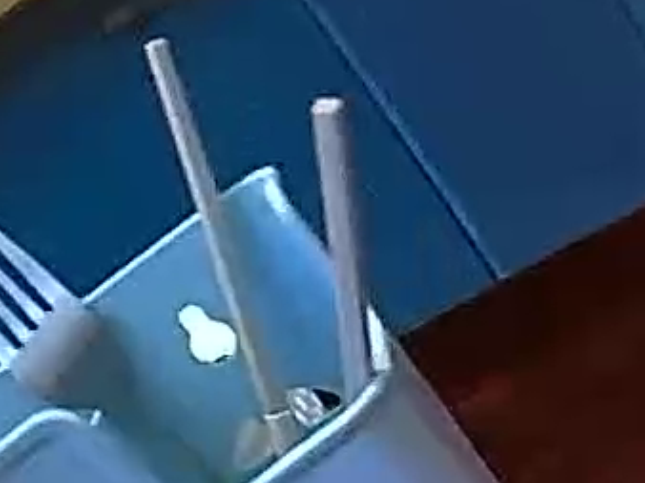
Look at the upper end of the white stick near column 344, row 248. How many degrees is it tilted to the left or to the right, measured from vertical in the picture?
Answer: 7° to the left
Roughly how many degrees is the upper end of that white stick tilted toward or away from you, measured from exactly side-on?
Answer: 39° toward me
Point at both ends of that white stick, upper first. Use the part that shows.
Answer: column 326, row 97 and column 361, row 400
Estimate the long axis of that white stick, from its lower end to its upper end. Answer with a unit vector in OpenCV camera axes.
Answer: (-0.10, -0.78, -0.61)
